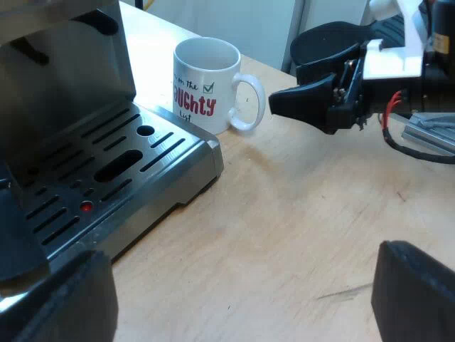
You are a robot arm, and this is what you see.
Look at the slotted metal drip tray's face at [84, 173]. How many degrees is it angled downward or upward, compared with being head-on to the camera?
47° upward
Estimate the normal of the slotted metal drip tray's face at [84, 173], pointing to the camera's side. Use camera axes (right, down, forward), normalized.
[0.09, -0.73, -0.68]
